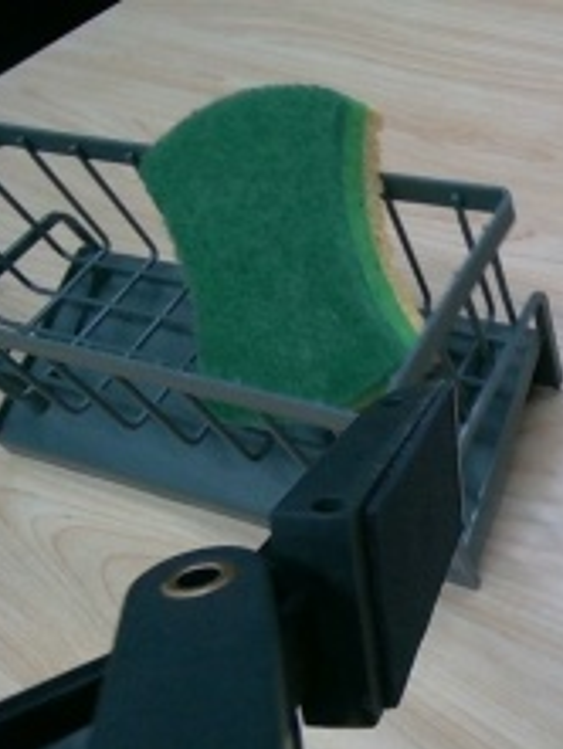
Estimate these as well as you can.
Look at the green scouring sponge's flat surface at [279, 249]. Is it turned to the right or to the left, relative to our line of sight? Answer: to the left
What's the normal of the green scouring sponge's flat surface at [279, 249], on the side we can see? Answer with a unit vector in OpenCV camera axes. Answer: x=-0.61, y=0.05, z=-0.79
